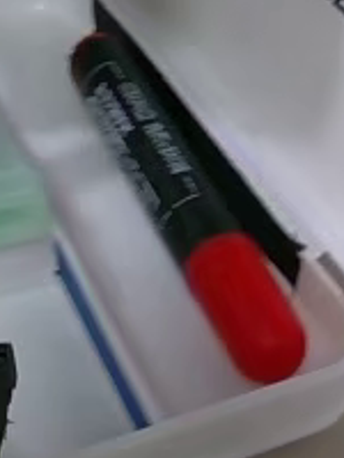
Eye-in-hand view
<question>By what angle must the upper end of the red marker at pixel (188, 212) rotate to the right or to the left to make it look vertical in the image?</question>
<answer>turn it to the right by 31°</answer>
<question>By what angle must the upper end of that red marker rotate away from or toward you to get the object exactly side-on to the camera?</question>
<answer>turn it toward me by 45°</answer>
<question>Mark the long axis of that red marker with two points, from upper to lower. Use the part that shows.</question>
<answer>(83, 39) and (288, 376)</answer>
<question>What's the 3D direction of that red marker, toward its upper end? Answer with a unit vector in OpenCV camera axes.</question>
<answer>x=-0.37, y=-0.64, z=0.67</answer>
